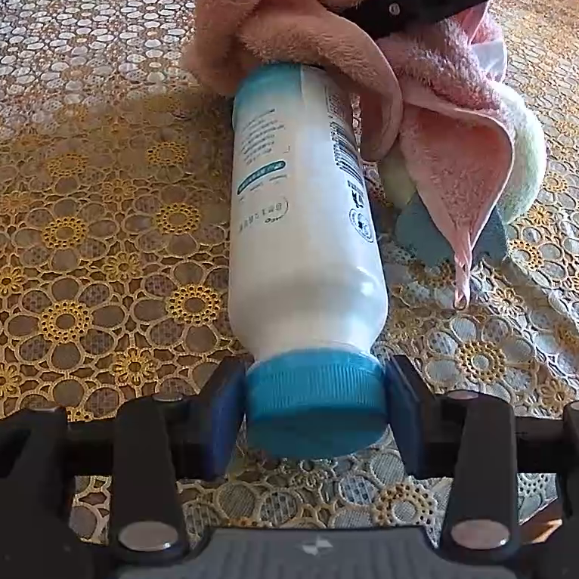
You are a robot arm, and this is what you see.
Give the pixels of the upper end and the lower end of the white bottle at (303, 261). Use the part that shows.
(285, 63) and (322, 457)

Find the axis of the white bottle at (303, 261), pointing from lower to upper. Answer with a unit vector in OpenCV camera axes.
[-0.05, -0.78, 0.62]

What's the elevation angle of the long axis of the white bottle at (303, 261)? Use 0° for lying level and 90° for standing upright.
0°

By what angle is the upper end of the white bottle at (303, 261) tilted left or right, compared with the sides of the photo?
left by 5°

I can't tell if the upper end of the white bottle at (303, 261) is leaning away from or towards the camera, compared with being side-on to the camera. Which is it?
away from the camera

